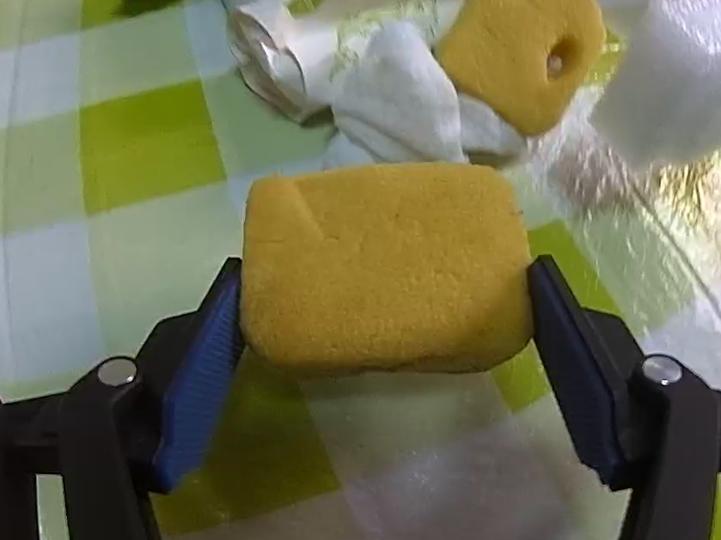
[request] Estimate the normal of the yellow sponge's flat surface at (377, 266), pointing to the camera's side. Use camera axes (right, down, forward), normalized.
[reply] (0.05, -0.35, -0.93)
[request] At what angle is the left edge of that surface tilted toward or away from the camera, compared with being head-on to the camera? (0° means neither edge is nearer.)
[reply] Toward by 5 degrees.
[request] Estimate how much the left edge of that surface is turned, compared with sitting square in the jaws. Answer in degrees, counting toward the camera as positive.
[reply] 5
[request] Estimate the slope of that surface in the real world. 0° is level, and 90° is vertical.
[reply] 6 degrees.
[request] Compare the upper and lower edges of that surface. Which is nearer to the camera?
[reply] Lower.
